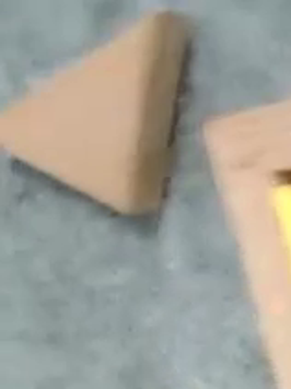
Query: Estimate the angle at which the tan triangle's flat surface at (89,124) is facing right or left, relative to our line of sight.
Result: Left by 48°.
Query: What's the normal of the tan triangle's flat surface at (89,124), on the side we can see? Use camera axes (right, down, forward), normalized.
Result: x=-0.71, y=0.03, z=-0.71
